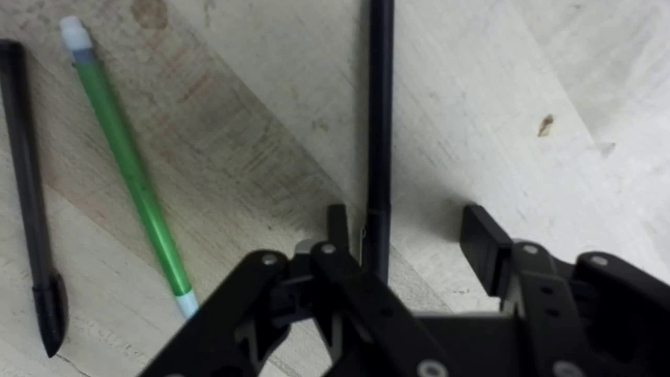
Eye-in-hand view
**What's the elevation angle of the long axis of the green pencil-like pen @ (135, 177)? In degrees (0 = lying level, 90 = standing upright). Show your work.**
Ends: upper (68, 16); lower (193, 316)
Axis, lower to upper (right, down, forward): (-0.17, -0.90, -0.39)
Up: (0.00, 0.41, -0.91)
Result: 0 degrees

